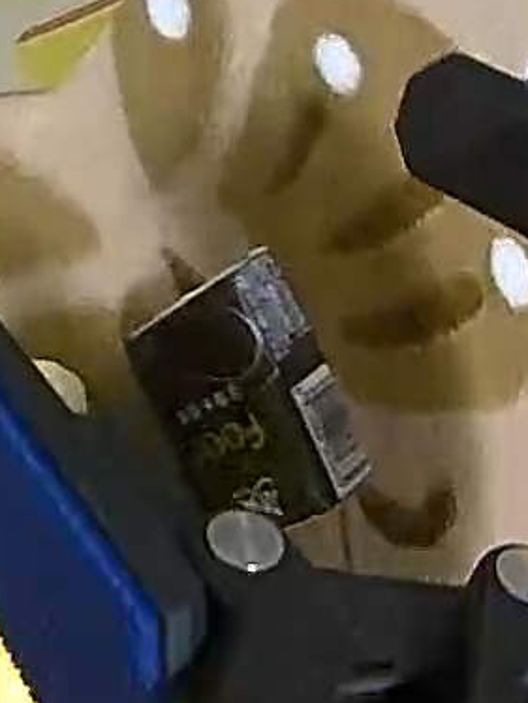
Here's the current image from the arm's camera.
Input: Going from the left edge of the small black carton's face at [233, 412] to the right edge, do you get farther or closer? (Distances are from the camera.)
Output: closer
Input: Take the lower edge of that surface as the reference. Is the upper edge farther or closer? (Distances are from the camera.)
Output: closer
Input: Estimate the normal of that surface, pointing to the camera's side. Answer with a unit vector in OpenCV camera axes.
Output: (-0.51, 0.33, -0.80)
